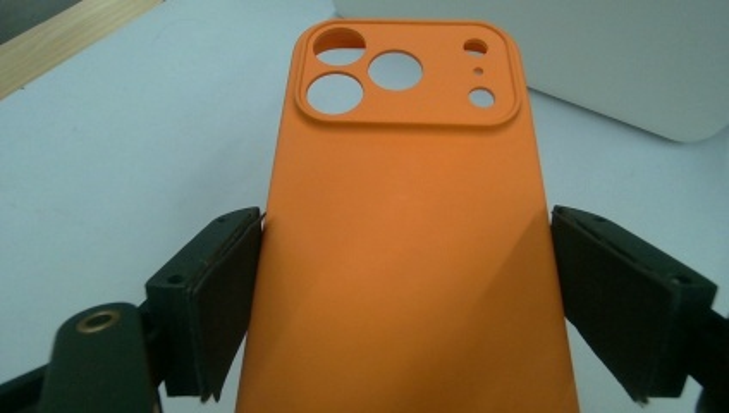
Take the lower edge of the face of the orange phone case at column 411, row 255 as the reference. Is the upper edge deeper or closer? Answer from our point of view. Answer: Deeper
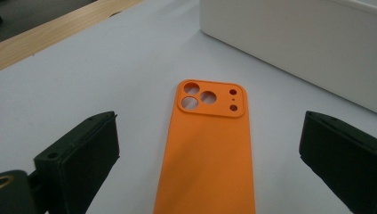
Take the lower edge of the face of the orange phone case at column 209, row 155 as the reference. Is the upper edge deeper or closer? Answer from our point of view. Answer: Deeper
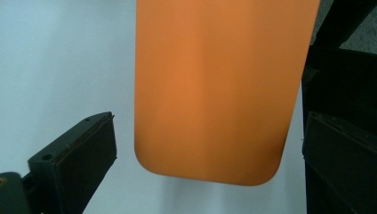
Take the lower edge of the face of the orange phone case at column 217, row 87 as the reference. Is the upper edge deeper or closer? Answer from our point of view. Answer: Closer
